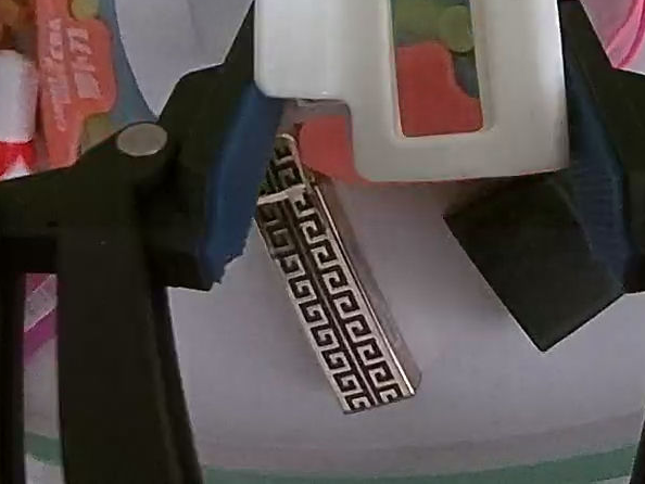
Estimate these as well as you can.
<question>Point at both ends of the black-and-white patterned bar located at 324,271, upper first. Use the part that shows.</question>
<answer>267,131 and 389,406</answer>
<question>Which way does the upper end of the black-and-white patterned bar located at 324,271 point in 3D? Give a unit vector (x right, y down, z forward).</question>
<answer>[-0.36, -0.92, -0.14]</answer>
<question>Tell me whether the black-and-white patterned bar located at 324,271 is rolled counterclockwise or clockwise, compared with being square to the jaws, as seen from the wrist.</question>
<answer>counterclockwise</answer>
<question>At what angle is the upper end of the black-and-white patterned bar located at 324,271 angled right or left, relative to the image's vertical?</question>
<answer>left by 24 degrees</answer>
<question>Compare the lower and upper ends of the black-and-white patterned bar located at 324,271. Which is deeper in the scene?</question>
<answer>the lower end</answer>
